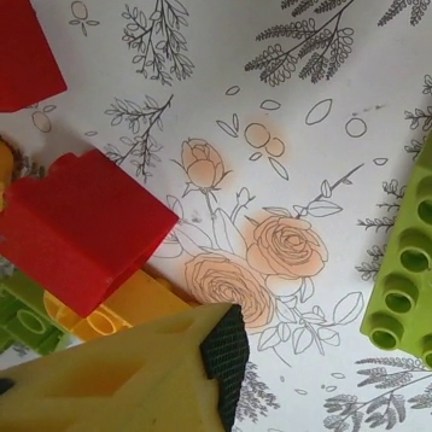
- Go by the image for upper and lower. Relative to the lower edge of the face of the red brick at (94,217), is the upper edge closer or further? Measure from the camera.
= Further.
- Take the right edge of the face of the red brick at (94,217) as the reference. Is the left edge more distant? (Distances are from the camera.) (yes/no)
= No.
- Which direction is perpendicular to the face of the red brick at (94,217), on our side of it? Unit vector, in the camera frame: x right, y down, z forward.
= [0.38, -0.47, -0.80]
